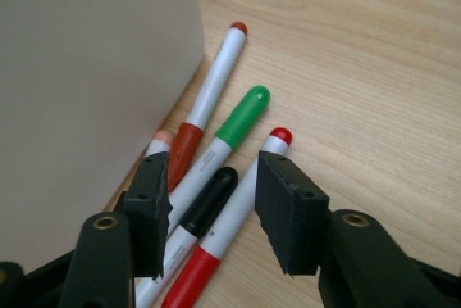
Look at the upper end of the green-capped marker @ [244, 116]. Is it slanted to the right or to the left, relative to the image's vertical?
right
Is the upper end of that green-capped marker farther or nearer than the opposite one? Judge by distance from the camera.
farther
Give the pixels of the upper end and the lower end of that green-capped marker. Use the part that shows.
[265, 87] and [224, 143]
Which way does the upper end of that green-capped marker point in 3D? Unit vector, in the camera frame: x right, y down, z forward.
[0.58, -0.80, 0.18]
